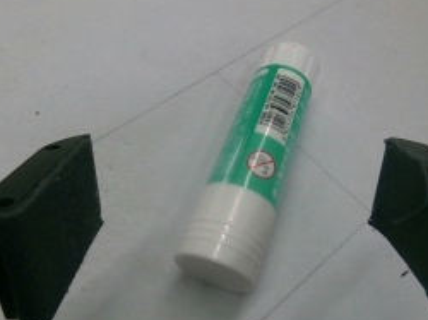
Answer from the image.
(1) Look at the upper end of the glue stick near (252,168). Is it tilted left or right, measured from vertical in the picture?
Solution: Right
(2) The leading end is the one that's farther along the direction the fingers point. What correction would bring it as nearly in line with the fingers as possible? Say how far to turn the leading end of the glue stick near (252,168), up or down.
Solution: Turn it 47 deg down
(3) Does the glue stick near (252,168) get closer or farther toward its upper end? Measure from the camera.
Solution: Farther
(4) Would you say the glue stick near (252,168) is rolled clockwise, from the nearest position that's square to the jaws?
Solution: Yes
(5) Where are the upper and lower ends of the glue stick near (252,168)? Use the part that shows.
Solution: (296,43) and (211,284)
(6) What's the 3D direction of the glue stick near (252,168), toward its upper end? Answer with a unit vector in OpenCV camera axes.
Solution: [0.33, -0.81, 0.48]
